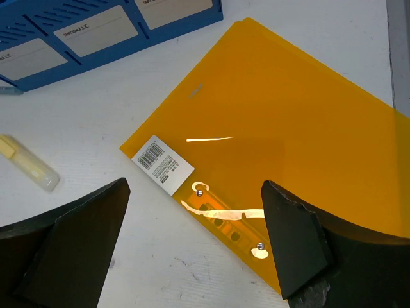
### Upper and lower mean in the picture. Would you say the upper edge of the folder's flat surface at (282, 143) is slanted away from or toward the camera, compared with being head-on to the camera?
Away from the camera.

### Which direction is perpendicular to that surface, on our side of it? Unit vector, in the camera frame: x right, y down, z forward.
[-0.16, -0.23, -0.96]

